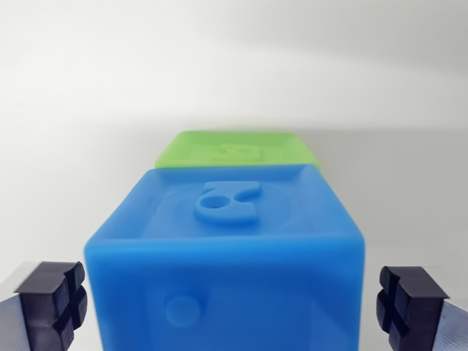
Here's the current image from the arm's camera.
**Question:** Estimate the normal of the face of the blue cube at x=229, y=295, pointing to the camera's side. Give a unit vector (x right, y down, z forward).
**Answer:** x=0.01, y=0.33, z=-0.94

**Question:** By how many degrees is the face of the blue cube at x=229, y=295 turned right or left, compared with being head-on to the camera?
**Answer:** 1 degree right

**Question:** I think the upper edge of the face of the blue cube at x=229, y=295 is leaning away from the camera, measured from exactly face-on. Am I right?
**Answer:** no

